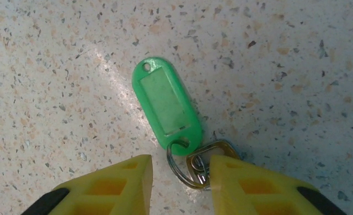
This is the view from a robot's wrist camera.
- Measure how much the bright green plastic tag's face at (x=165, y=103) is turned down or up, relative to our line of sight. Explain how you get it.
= Normal (right, down, forward): (-0.31, 0.20, -0.93)
Result: 11 degrees down.
